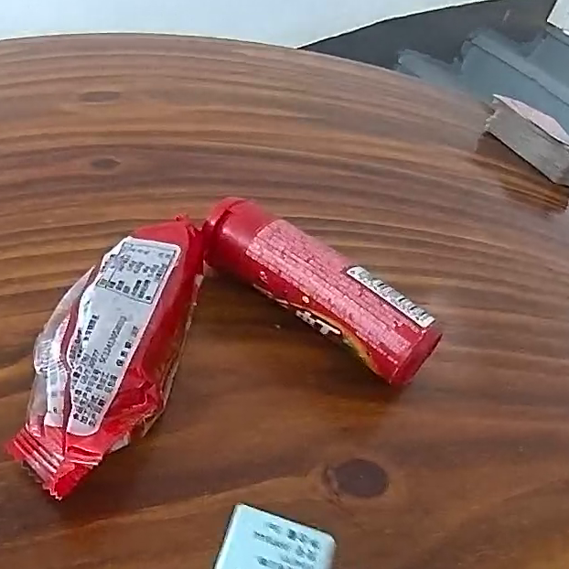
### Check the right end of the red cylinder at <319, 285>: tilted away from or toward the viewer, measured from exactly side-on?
Toward.

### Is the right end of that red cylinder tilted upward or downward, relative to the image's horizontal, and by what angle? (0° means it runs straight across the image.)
Down by 34 deg.

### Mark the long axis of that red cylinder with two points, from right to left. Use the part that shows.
<425, 363> and <208, 215>

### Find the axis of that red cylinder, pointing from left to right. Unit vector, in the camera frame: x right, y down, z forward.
(0.78, 0.54, -0.33)

